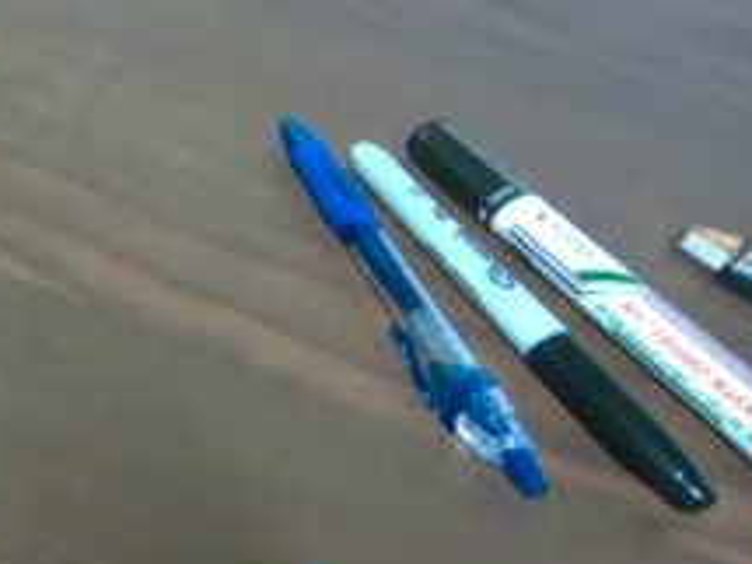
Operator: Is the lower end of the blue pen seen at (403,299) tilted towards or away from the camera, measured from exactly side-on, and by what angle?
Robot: 35° towards.
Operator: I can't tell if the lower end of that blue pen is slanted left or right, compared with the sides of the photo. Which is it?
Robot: Right.
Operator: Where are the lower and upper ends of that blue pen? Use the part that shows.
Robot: (530,499) and (288,118)
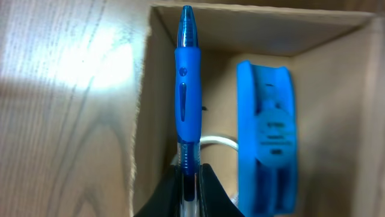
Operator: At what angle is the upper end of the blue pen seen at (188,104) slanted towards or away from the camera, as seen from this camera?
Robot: 7° towards.
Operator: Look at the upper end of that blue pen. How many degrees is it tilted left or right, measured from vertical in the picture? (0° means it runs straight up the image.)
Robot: 1° left.
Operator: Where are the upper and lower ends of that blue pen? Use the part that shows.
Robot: (187,5) and (190,201)
